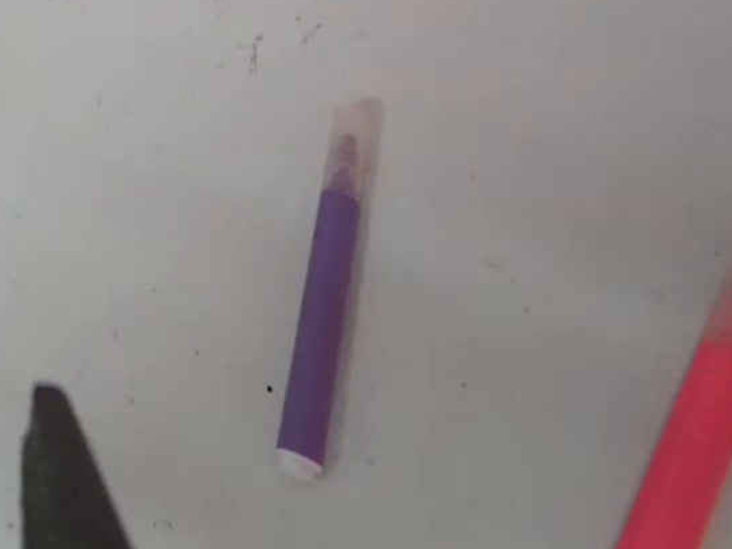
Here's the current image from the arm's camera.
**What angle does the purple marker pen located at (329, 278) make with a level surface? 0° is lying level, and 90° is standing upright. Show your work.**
Ends: upper (359, 96); lower (295, 477)
Axis, lower to upper (right, down, forward): x=0.20, y=-0.92, z=0.35
Up: x=-0.32, y=-0.37, z=-0.87
Result: 1°

